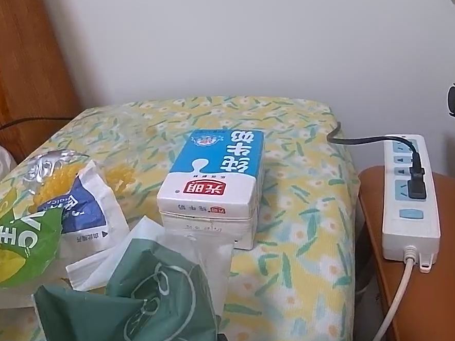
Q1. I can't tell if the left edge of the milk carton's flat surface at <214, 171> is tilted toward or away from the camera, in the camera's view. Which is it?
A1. Away from the camera.

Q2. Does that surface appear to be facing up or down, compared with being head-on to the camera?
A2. Up.

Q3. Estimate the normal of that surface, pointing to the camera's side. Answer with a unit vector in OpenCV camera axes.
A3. (-0.07, -0.84, -0.54)

